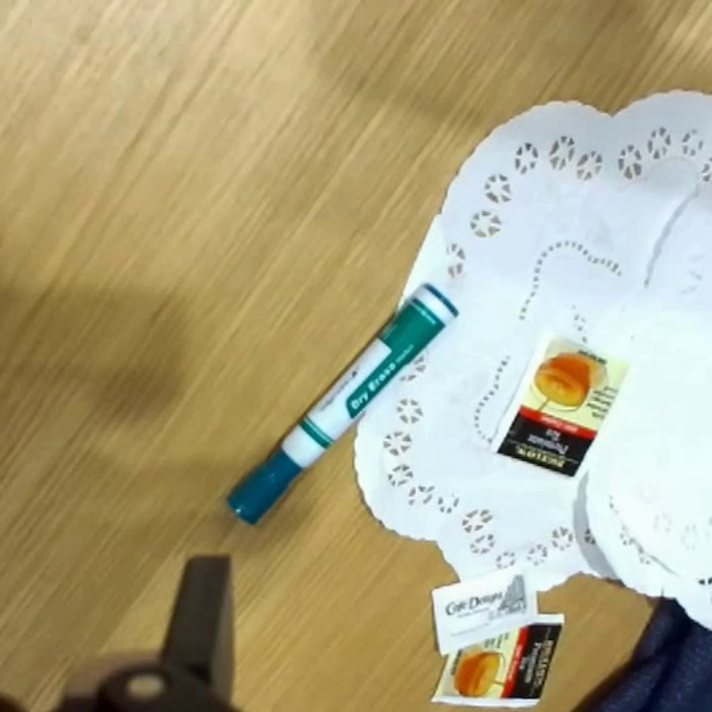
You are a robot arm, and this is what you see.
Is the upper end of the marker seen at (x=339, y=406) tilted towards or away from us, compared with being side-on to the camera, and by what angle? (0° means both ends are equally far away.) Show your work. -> Ends: upper (x=443, y=295); lower (x=237, y=516)
Axis, lower to upper (right, down, forward): (0.68, -0.73, -0.04)
Result: towards by 5 degrees
